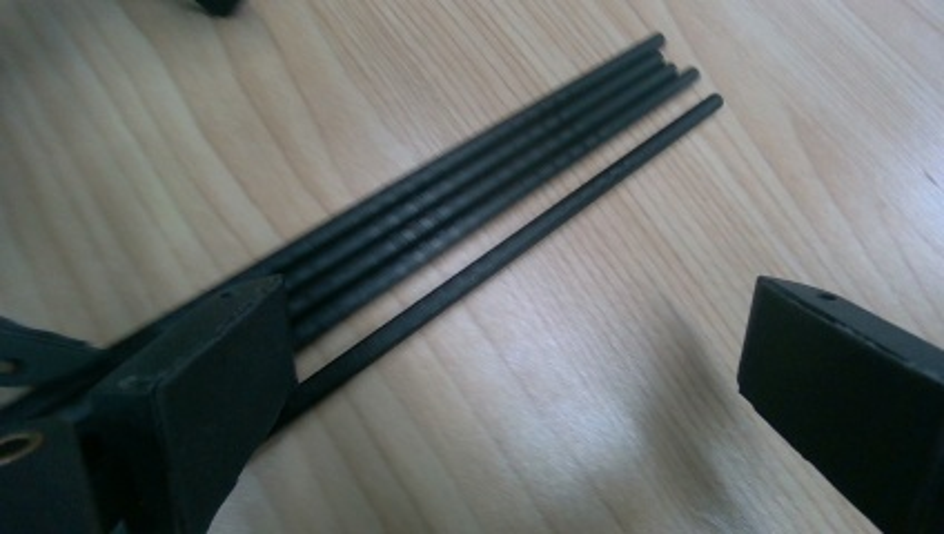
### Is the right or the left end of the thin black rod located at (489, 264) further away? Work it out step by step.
Ends: right (721, 99); left (265, 422)
Axis, left to right (right, down, forward): (0.79, -0.55, 0.27)
Result: right

